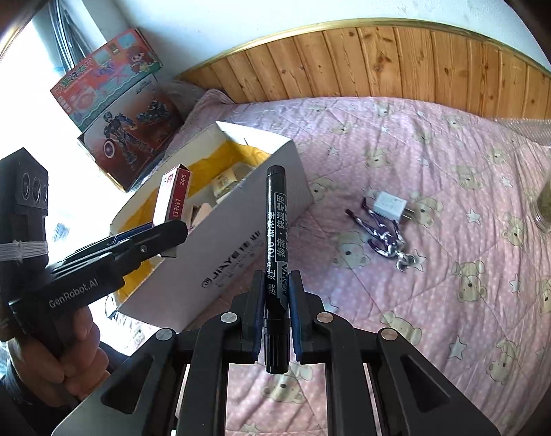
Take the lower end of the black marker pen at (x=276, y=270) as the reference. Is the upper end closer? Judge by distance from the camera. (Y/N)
N
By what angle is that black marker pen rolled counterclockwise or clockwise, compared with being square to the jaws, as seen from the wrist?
0 deg
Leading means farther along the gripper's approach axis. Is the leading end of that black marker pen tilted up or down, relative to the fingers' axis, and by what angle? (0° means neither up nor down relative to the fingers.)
up by 51 deg
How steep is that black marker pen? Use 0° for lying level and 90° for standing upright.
12 deg
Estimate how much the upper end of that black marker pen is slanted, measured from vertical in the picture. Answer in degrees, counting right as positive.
0
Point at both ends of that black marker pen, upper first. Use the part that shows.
(x=276, y=165) and (x=276, y=374)
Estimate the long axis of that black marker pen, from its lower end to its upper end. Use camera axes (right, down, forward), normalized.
x=0.00, y=-0.91, z=0.42
